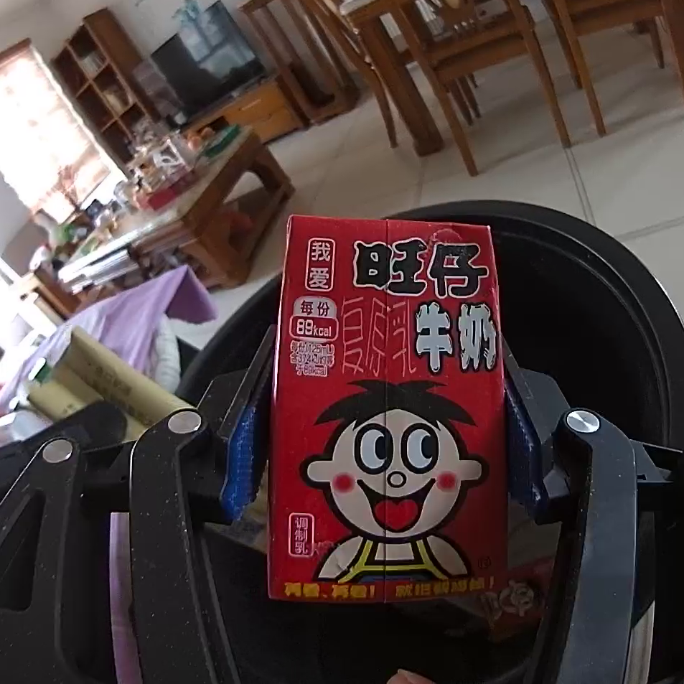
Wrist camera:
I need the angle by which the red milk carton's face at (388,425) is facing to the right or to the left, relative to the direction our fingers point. 0°
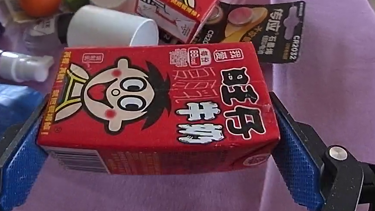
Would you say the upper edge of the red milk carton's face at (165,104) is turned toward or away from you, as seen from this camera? away from me
